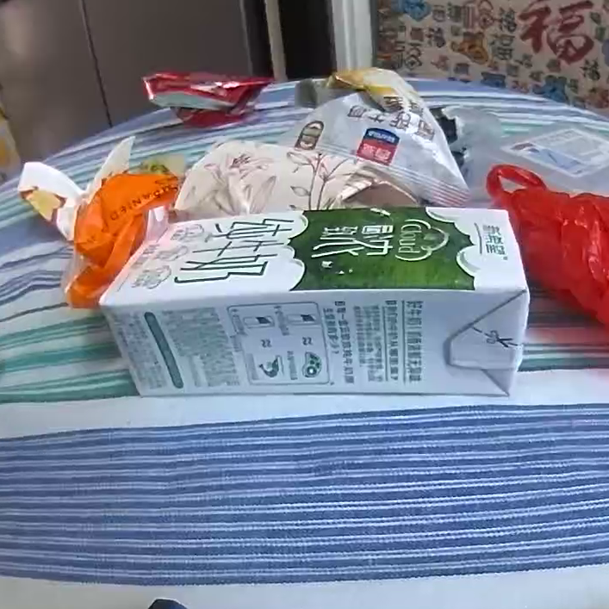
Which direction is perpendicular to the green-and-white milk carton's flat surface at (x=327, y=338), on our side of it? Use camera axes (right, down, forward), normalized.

x=-0.17, y=0.59, z=-0.79

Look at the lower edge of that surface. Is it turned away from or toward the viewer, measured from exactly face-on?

Away from the viewer

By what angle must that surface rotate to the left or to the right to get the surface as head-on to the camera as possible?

Turn it 10° to the right

